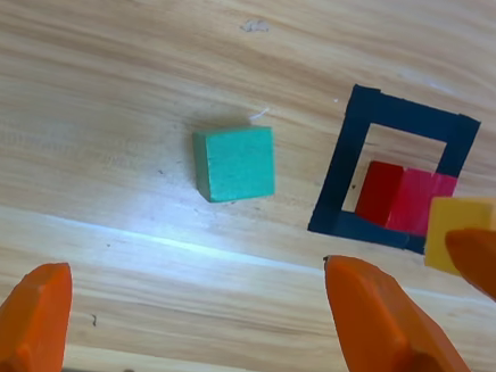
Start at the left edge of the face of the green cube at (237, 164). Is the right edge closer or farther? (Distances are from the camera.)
Farther
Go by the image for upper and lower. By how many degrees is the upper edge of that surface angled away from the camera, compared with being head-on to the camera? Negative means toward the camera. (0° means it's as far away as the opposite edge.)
-7
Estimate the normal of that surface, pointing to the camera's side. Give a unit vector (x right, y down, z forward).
(0.29, 0.16, -0.94)
